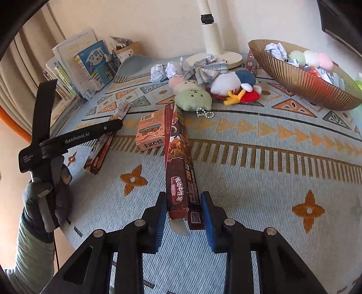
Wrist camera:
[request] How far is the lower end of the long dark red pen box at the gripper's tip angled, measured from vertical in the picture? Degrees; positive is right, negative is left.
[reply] 6
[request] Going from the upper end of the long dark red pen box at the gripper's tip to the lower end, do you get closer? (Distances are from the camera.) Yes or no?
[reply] yes
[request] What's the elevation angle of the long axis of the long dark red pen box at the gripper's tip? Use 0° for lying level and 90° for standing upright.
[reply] 3 deg
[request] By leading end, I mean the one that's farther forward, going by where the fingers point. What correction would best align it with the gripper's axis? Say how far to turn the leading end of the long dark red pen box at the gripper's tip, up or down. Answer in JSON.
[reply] {"turn": "down", "degrees": 38}
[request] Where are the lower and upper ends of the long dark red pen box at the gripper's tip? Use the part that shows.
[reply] <186, 231> and <173, 102>
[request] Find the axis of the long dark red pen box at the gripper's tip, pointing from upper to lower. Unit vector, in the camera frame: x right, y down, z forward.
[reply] (0.08, 0.73, -0.68)
